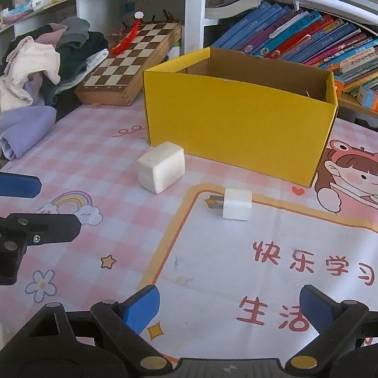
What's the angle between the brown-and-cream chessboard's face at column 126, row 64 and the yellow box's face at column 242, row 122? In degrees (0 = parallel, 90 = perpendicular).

65°.

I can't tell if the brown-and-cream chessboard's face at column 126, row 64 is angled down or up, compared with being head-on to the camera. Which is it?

Up.

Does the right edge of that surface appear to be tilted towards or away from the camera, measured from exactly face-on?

Towards.

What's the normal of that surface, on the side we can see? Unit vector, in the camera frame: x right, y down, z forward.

[-0.19, -0.41, -0.89]

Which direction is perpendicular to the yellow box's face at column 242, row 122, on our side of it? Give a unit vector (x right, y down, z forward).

[-0.43, 0.62, -0.66]

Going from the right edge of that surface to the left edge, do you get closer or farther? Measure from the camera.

Farther.

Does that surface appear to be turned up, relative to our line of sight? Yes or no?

No.

